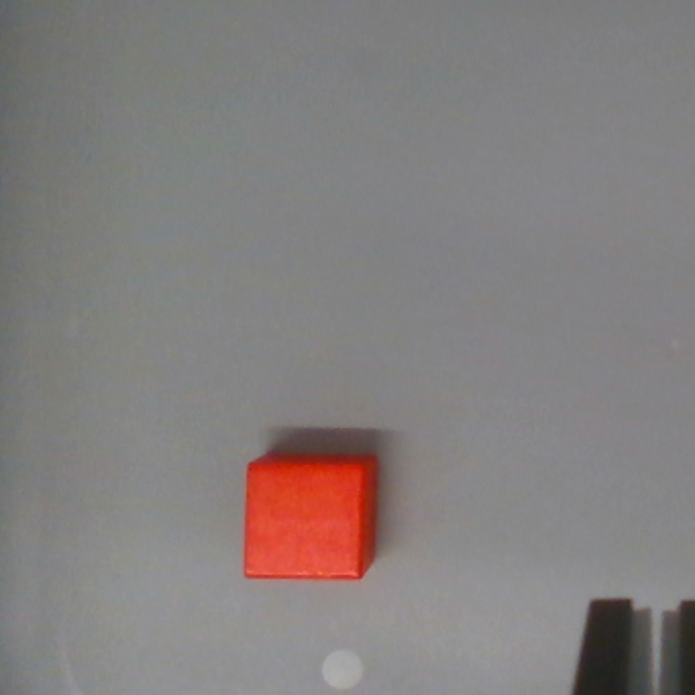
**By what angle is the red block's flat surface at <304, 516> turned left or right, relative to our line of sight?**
left by 16 degrees

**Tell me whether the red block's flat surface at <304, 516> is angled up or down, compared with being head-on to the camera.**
down

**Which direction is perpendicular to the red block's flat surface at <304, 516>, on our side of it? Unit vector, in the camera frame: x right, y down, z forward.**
[-0.25, 0.07, -0.97]

